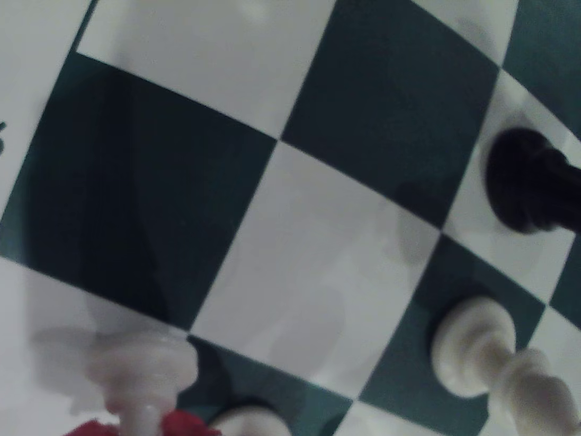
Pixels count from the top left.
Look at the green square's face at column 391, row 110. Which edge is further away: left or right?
right

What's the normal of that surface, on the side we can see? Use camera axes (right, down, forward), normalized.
[0.27, 0.21, -0.94]

